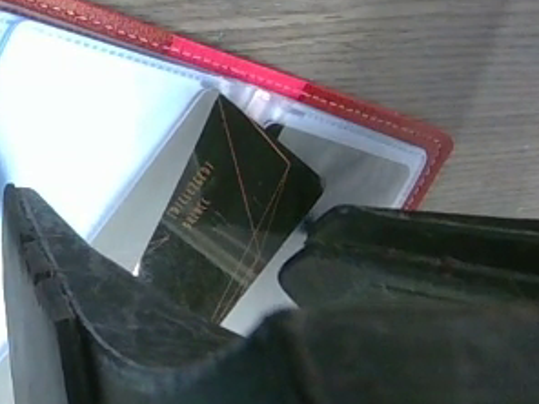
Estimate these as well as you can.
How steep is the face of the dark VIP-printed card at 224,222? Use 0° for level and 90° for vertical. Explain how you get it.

Normal (right, down, forward): (0.59, 0.47, -0.65)
Up: (0.62, 0.48, -0.62)
Result: 3°

